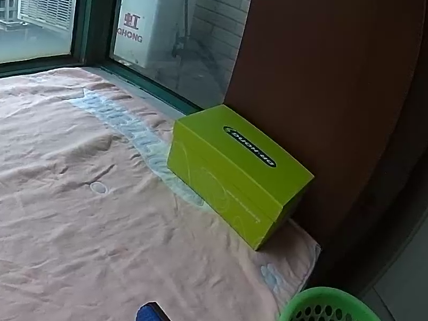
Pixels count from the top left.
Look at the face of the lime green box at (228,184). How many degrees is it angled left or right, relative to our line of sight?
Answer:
35 deg left
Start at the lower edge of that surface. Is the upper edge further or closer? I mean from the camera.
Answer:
closer
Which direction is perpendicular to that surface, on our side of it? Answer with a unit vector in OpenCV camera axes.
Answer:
(-0.58, 0.26, -0.77)
